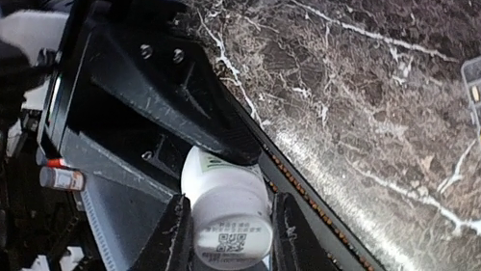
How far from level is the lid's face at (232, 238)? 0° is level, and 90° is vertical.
54°.
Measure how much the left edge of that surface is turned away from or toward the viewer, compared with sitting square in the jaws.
Toward by 10°.
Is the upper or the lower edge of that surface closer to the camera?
Upper.
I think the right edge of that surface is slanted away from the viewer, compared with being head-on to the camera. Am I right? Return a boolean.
True
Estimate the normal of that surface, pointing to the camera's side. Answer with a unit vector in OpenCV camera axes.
x=0.19, y=0.32, z=-0.93
